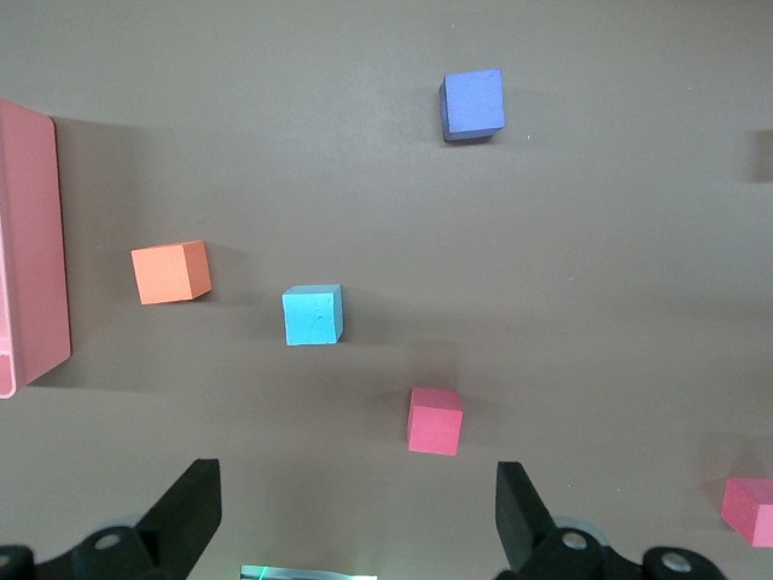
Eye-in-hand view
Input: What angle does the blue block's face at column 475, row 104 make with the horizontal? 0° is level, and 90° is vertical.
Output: 3 degrees
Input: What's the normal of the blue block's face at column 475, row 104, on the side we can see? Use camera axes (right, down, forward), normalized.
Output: [-0.06, 0.22, -0.97]
